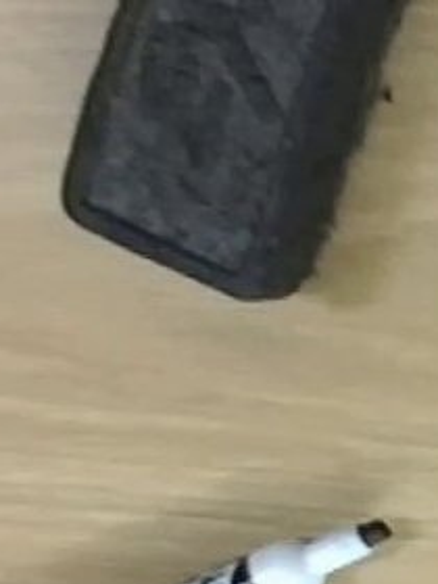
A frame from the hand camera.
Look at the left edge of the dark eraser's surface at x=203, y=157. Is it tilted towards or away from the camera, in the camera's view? away from the camera
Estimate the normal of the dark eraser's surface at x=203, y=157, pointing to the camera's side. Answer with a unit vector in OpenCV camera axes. x=-0.40, y=0.11, z=-0.91
